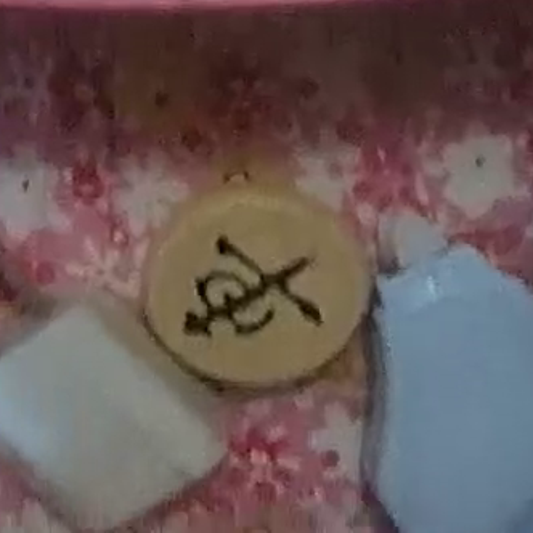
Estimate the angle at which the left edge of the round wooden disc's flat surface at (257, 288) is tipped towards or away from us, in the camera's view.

3 degrees towards.

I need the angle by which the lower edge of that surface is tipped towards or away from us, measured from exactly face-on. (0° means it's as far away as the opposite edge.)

14 degrees away.

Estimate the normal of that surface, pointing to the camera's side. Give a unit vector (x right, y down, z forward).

(0.06, 0.21, -0.98)

